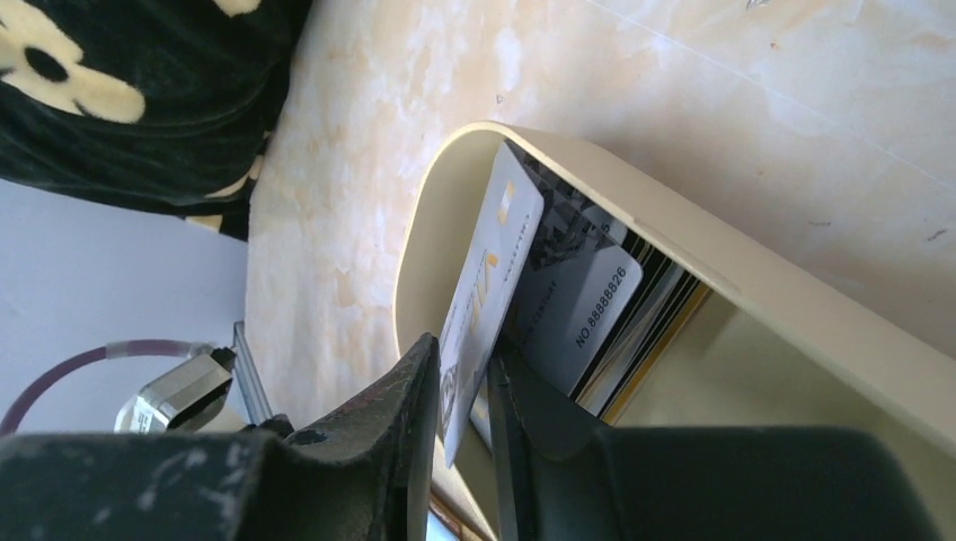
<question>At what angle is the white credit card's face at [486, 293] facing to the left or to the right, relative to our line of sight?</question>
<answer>69° left</answer>
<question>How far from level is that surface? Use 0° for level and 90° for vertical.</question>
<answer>20°</answer>
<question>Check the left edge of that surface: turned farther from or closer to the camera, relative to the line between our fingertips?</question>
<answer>farther</answer>
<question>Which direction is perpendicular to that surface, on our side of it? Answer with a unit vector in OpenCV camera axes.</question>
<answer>(-0.93, -0.17, -0.33)</answer>
